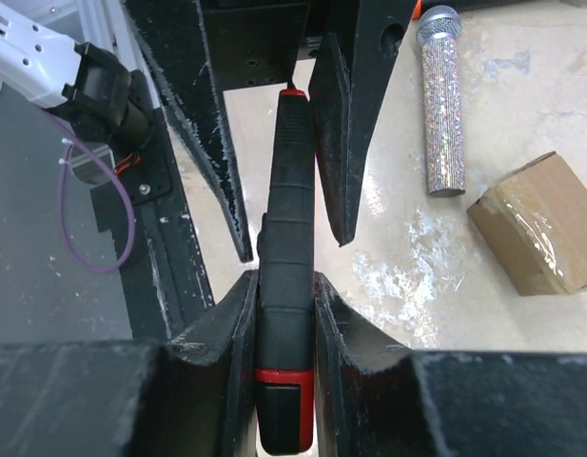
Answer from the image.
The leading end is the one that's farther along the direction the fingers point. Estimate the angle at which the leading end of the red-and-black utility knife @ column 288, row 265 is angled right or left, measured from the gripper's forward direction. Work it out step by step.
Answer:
Ends: upper column 295, row 89; lower column 281, row 454
Axis, lower to upper (right, down, forward): x=0.03, y=-0.89, z=0.46
Fingers: x=0.00, y=-0.76, z=0.65
Result: 2° right
